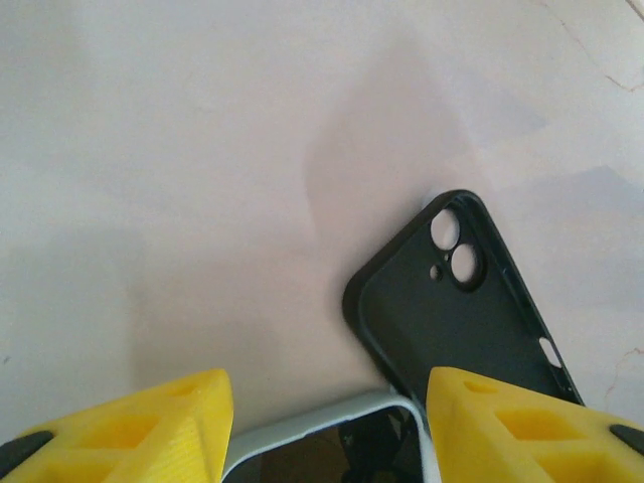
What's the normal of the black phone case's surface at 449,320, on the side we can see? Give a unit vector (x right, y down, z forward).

[0.50, -0.06, -0.86]

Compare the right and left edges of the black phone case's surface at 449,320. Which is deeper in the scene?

Right.

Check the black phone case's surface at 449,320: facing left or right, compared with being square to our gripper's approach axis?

Right.

